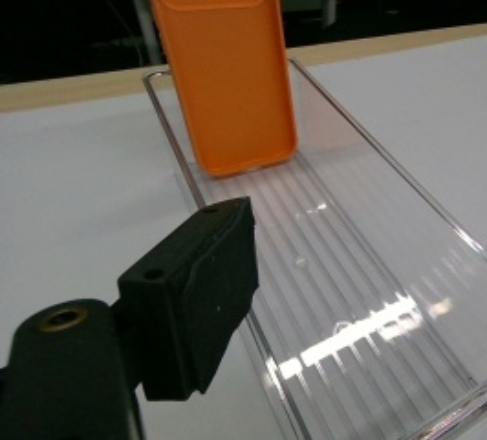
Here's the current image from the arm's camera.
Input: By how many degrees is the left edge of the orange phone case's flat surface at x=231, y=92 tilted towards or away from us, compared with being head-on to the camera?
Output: Towards by 12°
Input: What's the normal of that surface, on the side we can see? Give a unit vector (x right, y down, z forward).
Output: [0.24, 0.39, -0.89]
